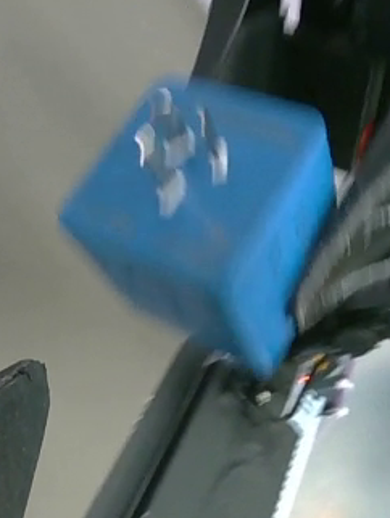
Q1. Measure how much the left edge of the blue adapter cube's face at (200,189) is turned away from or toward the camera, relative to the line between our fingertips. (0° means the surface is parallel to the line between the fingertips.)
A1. away by 13°

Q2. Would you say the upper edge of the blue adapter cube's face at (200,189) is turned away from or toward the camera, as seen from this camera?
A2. away

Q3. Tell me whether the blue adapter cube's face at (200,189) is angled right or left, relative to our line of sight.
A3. left

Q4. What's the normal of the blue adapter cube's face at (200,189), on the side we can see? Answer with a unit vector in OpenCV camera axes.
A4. [-0.28, -0.50, -0.82]

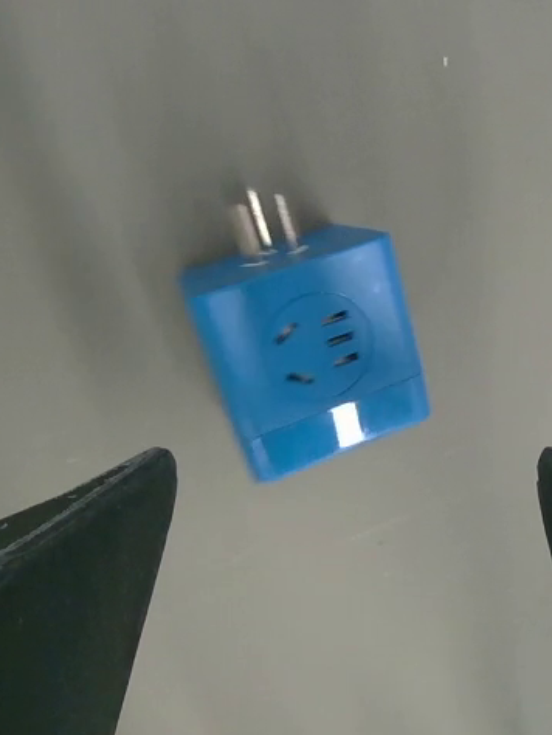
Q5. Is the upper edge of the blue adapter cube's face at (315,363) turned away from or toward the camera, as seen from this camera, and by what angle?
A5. toward by 14°

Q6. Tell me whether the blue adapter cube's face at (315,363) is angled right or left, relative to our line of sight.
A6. right

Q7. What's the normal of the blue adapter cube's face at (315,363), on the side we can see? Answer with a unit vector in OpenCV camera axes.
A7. [0.16, 0.24, -0.96]

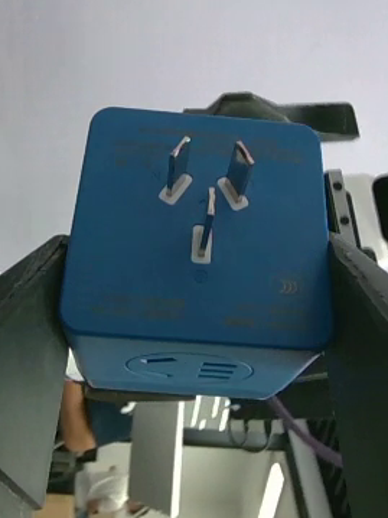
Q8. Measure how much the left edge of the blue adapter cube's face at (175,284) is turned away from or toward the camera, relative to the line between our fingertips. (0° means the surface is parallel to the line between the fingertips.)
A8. toward by 7°

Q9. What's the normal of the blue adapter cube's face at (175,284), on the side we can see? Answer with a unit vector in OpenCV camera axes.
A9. [0.11, -0.37, -0.92]

